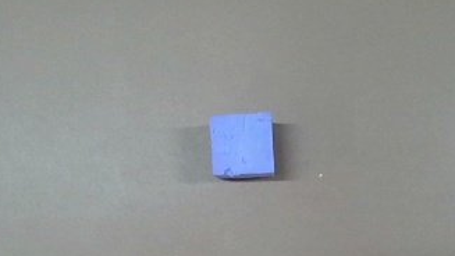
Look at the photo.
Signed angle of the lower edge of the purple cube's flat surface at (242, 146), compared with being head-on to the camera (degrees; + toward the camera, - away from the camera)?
5
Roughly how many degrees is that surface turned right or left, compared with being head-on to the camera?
left by 3 degrees
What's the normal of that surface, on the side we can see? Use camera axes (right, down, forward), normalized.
(-0.08, -0.13, -0.99)
